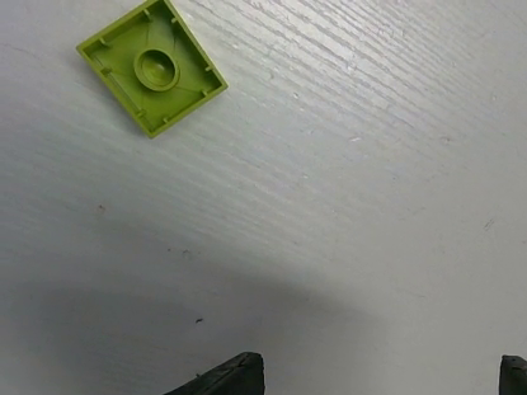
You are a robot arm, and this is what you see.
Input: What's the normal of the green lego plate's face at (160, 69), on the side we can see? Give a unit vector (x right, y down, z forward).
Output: (0.14, 0.25, -0.96)
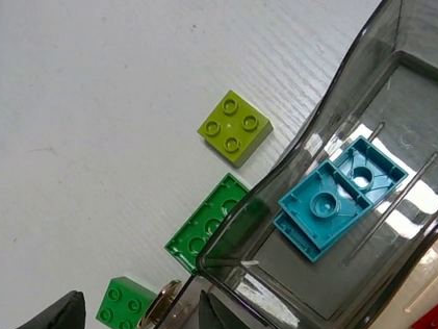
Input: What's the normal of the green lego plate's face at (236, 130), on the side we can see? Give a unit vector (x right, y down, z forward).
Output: (-0.23, -0.14, -0.96)
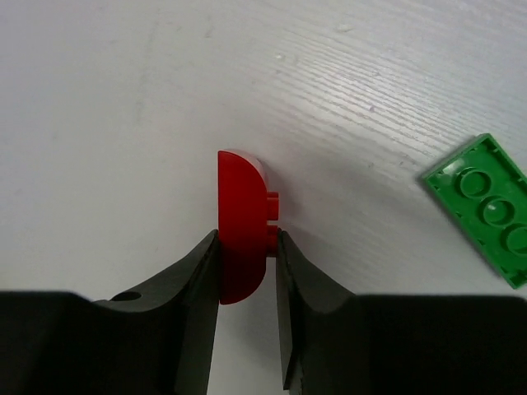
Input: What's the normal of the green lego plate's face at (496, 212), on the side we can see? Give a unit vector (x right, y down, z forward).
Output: (-0.29, 0.18, -0.94)
